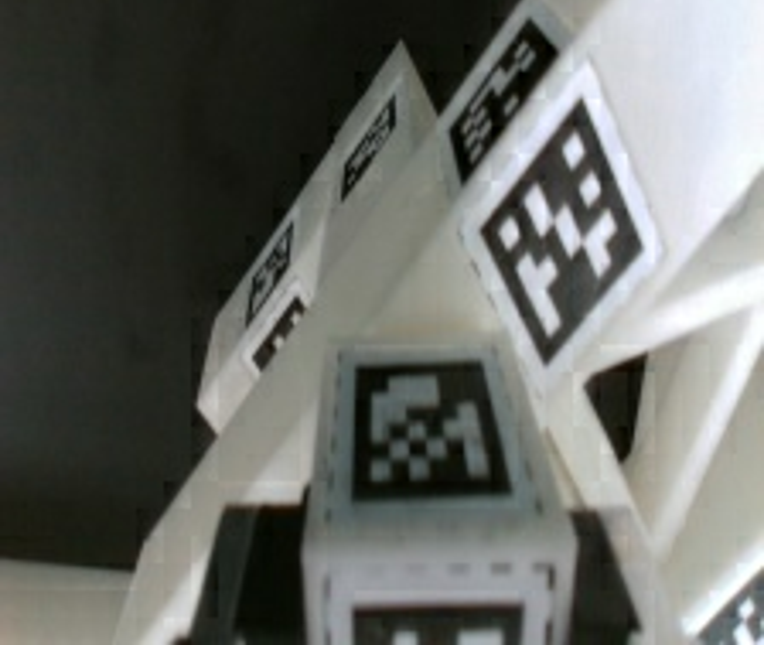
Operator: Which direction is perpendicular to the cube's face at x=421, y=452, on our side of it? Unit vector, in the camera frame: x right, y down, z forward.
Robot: (-0.01, -0.89, -0.46)
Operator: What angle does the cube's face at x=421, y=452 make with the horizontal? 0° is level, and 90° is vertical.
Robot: 89 degrees
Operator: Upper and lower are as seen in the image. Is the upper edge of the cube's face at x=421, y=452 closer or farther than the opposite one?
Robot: Farther
